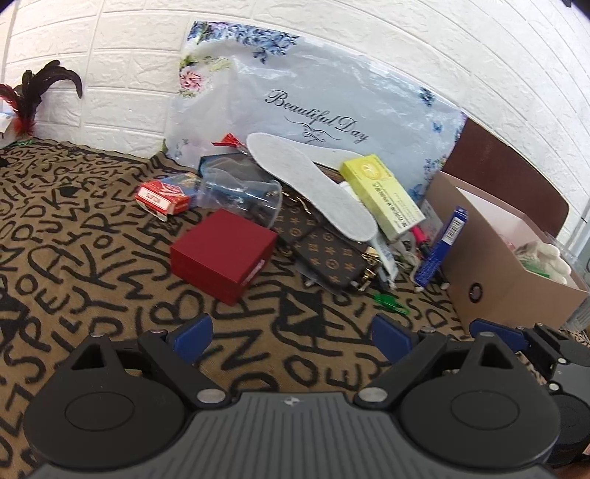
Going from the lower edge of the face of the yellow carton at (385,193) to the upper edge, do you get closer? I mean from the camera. no
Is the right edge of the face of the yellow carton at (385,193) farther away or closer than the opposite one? farther away
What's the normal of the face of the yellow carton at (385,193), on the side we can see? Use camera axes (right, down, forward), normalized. [0.26, -0.46, -0.85]
